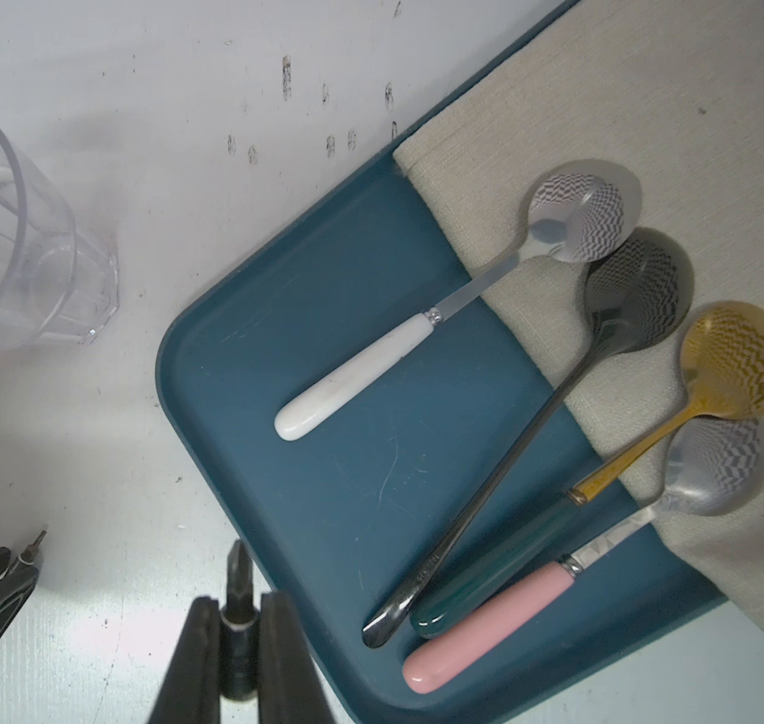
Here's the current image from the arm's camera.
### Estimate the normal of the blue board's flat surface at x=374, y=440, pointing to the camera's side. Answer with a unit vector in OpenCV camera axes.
[0.23, -0.07, -0.97]

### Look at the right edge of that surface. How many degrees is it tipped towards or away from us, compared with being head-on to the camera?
Away by 12 degrees.

